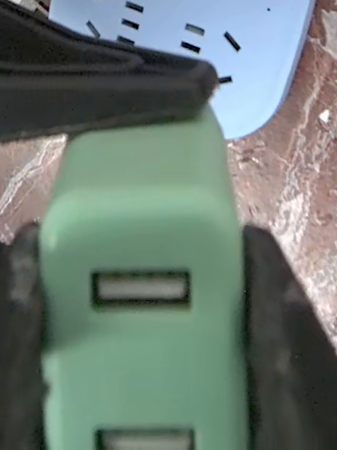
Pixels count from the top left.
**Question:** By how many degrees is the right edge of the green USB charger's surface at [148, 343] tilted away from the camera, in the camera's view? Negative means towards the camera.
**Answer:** -2

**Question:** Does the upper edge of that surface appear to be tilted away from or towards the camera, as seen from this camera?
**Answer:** towards

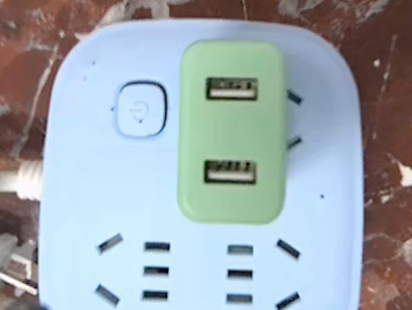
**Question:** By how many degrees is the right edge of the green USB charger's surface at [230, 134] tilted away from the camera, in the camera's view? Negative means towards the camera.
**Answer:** -4

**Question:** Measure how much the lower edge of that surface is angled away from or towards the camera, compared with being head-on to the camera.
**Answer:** 5° away

